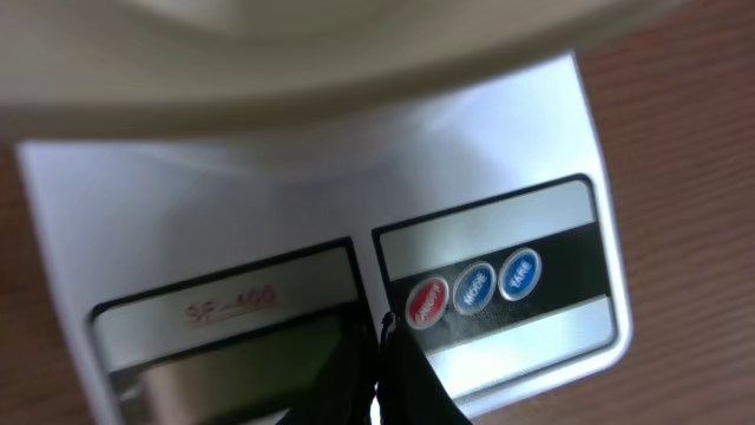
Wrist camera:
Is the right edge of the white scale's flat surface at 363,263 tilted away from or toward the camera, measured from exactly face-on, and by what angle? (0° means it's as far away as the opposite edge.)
7 degrees away.
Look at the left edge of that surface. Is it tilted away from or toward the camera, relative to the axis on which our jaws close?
Toward.
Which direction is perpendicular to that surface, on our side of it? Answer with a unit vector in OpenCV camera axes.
[0.16, 0.06, -0.99]
